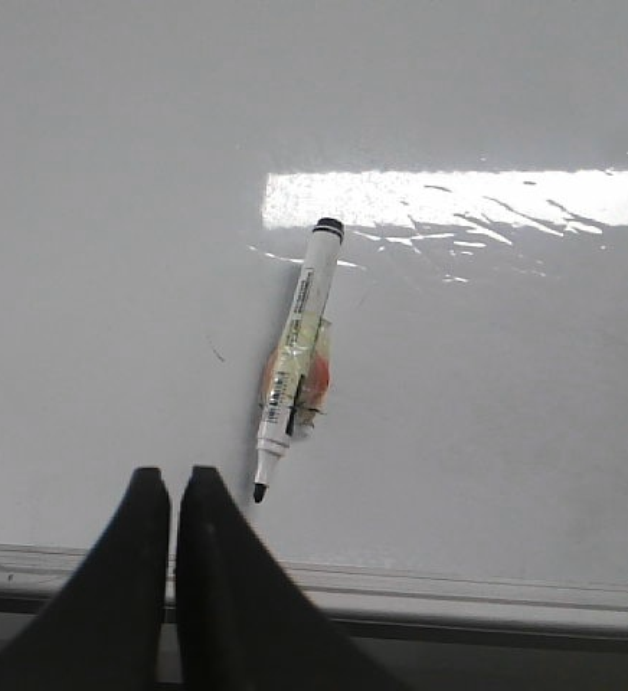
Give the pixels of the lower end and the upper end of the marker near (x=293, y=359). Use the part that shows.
(x=254, y=501) and (x=331, y=218)
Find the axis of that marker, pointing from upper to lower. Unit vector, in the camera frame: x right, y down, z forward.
[-0.24, 0.90, -0.36]
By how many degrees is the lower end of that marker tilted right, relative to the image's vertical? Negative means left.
-15
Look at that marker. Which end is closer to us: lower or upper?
the lower end
